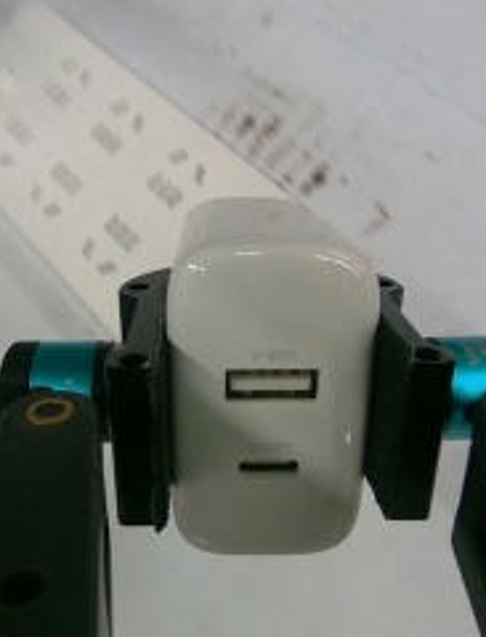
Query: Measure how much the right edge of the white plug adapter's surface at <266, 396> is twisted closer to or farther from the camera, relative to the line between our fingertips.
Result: 1° closer to the camera
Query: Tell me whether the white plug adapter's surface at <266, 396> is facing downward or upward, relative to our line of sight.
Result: Downward
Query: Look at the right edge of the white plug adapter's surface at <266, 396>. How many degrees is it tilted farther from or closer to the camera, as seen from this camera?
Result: 7° farther from the camera
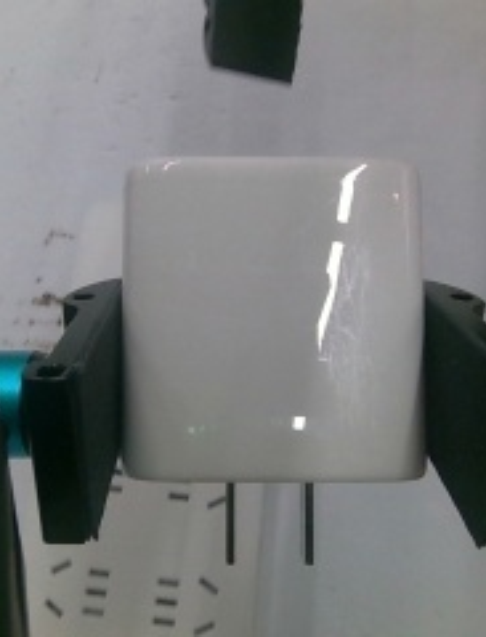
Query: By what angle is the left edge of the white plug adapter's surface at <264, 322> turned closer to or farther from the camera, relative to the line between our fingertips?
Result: 1° farther from the camera
